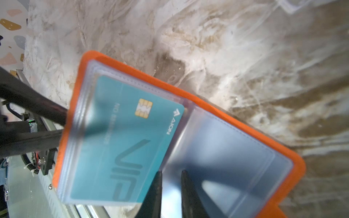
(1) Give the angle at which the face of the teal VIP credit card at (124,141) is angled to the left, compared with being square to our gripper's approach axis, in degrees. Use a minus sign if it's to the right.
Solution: -12
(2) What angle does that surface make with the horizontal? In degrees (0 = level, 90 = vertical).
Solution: 47°
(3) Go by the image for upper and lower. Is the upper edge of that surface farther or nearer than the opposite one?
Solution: nearer
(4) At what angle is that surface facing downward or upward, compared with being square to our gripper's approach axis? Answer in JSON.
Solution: {"direction": "up", "degrees": 7}
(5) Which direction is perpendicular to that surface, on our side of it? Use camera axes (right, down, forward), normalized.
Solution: [0.22, 0.33, -0.92]
